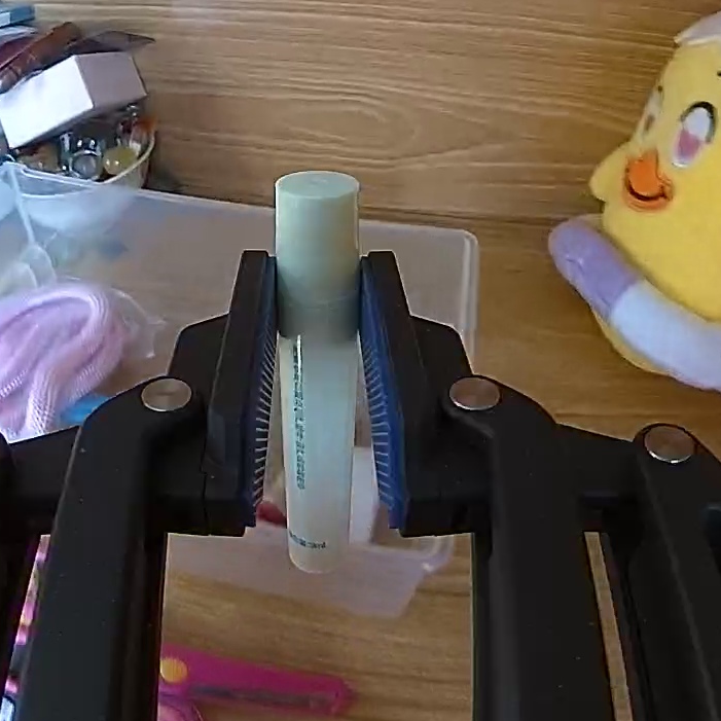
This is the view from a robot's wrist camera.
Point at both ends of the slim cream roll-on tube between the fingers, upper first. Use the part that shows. column 317, row 172 and column 319, row 571
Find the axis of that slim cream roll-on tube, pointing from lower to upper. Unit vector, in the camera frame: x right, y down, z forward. x=0.02, y=-0.85, z=-0.52
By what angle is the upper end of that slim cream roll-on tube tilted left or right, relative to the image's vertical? 0 degrees
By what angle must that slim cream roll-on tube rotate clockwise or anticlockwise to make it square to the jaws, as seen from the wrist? turn it 1 degree clockwise
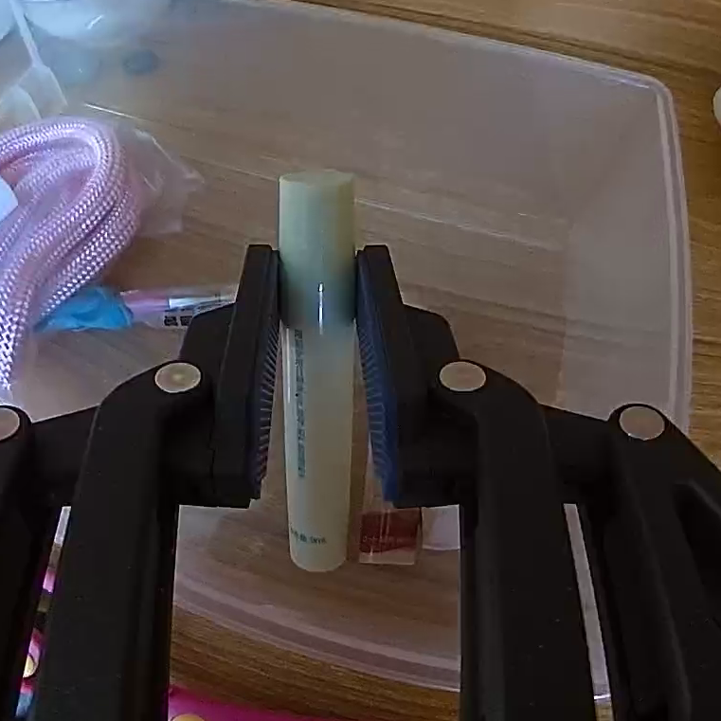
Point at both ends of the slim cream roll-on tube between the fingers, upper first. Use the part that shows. column 323, row 171 and column 317, row 570
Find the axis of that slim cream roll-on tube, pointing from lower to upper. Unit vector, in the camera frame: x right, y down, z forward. x=0.03, y=-0.91, z=-0.41
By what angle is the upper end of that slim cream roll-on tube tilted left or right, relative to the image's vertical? 1 degree right
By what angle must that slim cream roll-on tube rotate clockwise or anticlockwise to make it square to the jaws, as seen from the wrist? 0 degrees
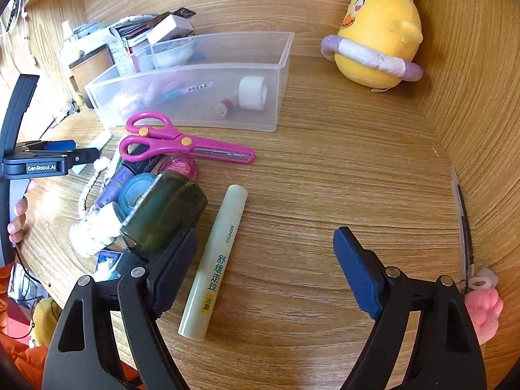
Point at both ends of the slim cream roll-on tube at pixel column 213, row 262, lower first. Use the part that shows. column 190, row 339 and column 239, row 185
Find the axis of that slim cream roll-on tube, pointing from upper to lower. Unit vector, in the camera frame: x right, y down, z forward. x=-0.21, y=0.79, z=-0.58
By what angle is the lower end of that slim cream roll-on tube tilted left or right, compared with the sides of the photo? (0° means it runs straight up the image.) 18 degrees left
